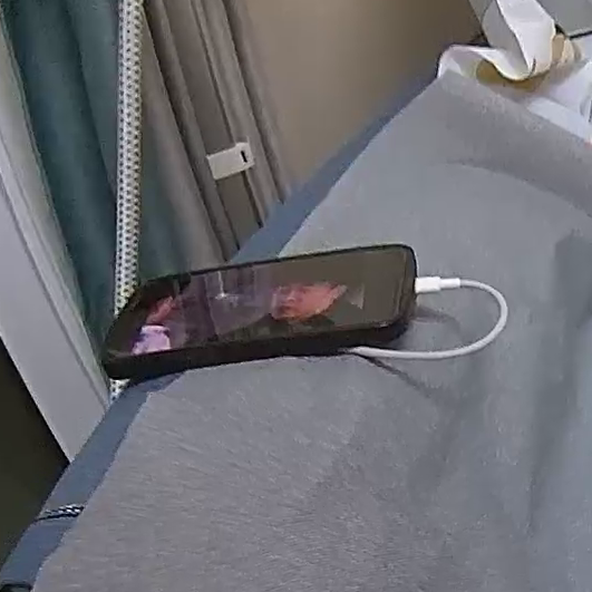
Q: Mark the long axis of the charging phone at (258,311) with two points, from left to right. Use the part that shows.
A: (100,337) and (420,291)
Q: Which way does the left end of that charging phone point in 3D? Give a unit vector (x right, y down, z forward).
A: x=-0.97, y=0.10, z=0.23
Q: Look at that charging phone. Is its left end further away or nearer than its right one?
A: further away
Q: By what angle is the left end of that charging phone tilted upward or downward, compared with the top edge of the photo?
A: down by 8°
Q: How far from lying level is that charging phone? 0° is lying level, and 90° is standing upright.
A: 10°
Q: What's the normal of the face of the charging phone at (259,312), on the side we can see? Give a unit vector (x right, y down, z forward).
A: x=-0.22, y=-0.83, z=-0.51
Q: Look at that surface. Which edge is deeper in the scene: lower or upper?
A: upper
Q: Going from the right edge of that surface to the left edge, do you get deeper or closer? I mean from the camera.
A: deeper
